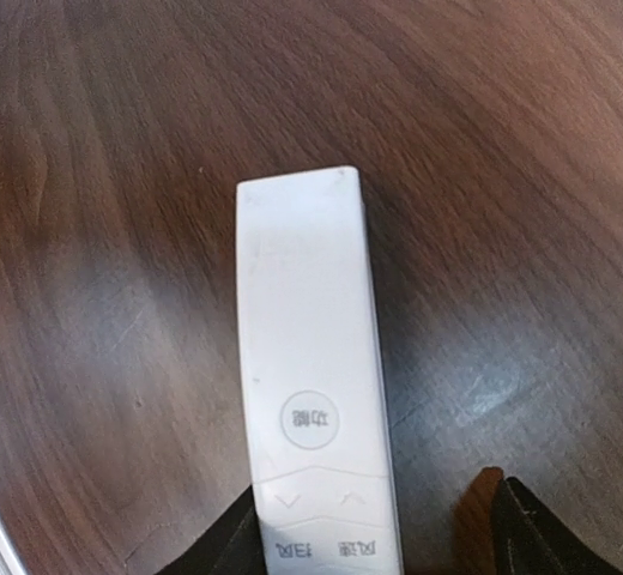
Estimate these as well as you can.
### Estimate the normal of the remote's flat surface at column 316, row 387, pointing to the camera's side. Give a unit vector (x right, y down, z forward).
x=-0.17, y=-0.23, z=-0.96

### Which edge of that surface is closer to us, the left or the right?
the right edge

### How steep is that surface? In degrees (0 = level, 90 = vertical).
2°

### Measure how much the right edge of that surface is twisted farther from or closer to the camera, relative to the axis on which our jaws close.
0°

